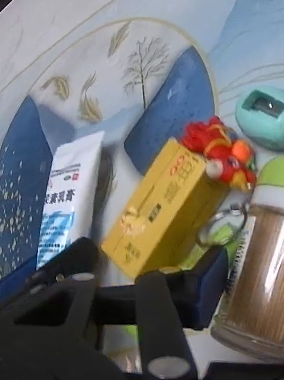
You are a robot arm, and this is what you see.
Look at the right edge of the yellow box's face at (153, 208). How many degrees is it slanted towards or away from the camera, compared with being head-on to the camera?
37 degrees towards
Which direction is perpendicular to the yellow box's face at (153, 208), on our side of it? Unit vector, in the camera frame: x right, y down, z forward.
(-0.60, -0.27, -0.75)
